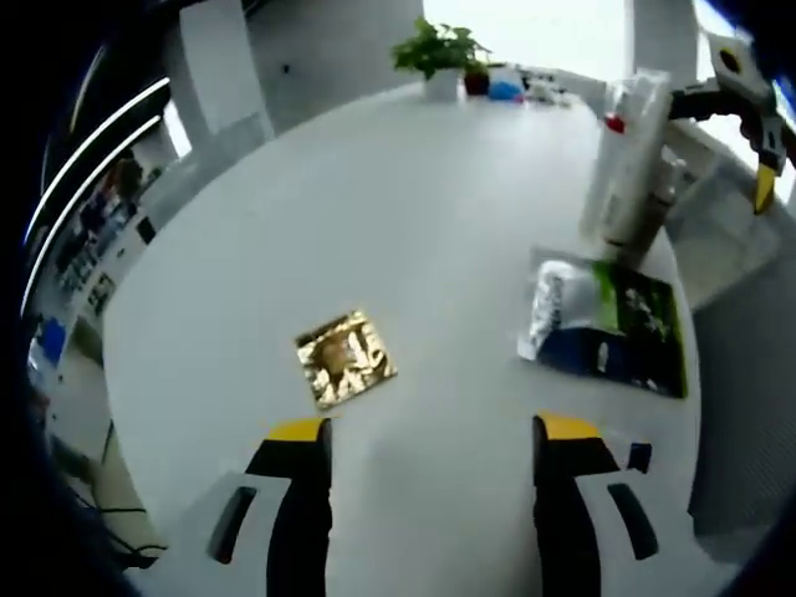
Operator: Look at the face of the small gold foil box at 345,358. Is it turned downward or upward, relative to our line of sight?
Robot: Upward
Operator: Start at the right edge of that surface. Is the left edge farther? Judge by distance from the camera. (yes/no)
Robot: Yes
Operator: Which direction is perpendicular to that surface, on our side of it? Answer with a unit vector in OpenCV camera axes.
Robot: x=-0.18, y=-0.61, z=-0.77
